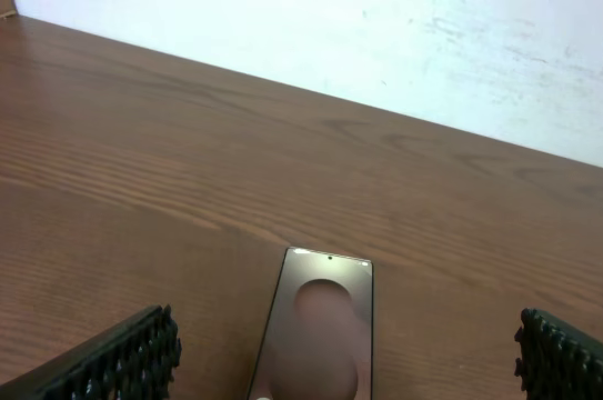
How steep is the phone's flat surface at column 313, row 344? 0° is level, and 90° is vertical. 0 degrees
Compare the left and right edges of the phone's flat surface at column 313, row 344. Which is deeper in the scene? the right edge
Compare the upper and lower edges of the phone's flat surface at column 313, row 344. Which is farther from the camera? the upper edge
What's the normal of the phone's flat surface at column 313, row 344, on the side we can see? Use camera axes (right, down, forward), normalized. x=0.14, y=-0.76, z=-0.63
